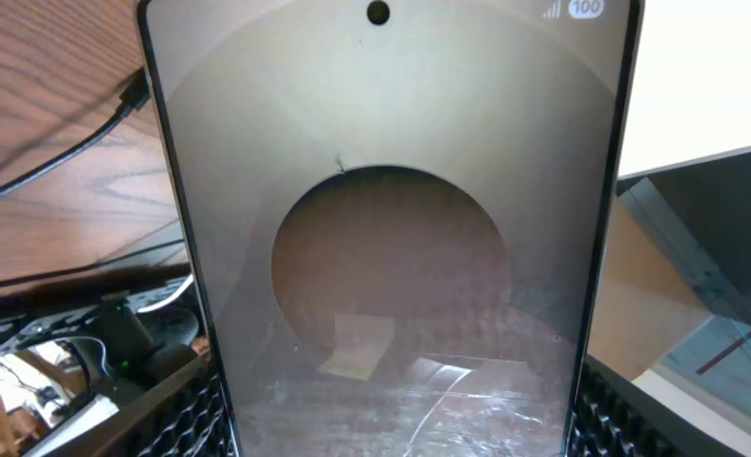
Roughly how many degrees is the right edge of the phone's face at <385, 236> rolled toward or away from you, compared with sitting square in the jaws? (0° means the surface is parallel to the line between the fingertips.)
toward me by 2 degrees
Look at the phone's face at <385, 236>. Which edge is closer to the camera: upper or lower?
the upper edge
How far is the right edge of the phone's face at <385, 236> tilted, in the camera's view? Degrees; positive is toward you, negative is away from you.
5
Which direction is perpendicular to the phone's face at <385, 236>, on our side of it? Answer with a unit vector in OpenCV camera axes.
(-0.11, 0.34, -0.93)
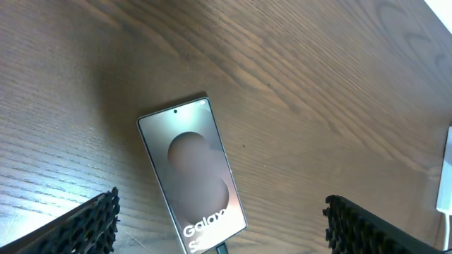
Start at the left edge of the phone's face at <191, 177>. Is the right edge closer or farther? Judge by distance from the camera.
farther
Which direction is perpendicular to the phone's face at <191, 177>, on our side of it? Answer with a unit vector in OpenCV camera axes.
(0.44, 0.03, -0.90)
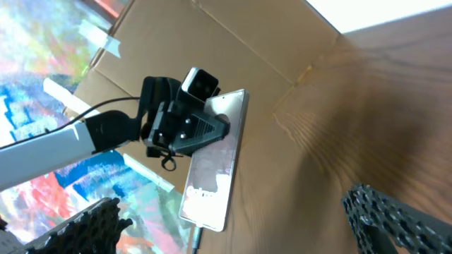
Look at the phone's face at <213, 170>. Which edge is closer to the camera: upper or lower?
the lower edge
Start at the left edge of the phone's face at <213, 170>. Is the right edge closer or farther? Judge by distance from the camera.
closer
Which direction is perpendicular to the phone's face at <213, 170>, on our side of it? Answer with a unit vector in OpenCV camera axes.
(-0.68, -0.32, -0.66)
